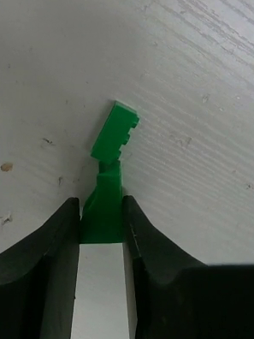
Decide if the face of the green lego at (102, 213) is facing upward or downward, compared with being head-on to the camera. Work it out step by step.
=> Normal (right, down, forward): (0.03, 0.15, -0.99)
Result: down
